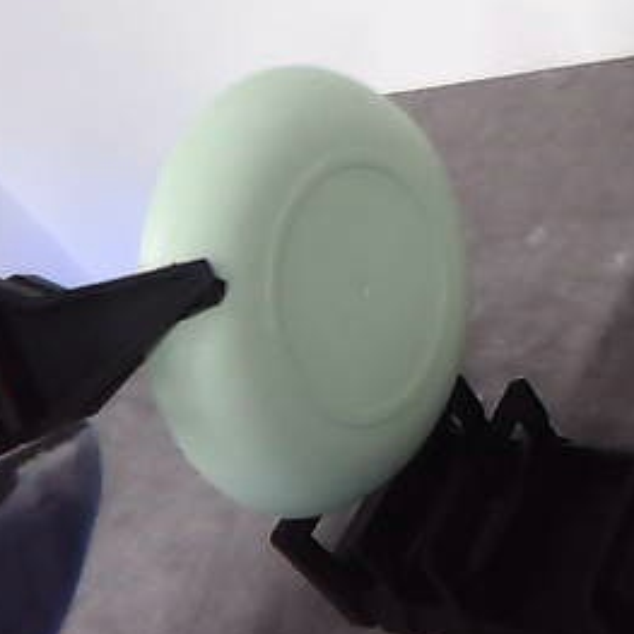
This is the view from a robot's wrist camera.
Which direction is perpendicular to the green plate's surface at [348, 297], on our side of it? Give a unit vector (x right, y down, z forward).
[0.65, 0.04, -0.76]
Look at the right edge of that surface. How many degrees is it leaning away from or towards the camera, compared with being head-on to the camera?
42 deg away.
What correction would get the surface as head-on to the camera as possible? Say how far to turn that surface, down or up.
Turn it 2 deg up.
